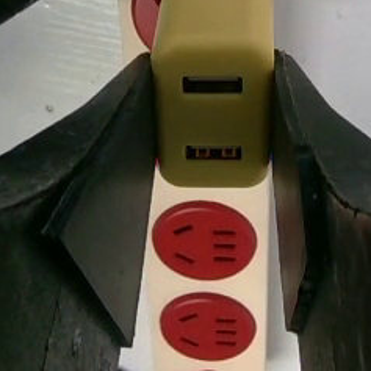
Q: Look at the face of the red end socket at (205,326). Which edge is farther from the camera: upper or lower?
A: Lower.
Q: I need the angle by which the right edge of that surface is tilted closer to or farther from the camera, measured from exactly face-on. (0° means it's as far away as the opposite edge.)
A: Closer by 8°.
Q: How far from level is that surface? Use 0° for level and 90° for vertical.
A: 2°.
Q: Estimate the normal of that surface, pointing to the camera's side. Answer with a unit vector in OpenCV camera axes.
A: x=-0.12, y=0.64, z=-0.76
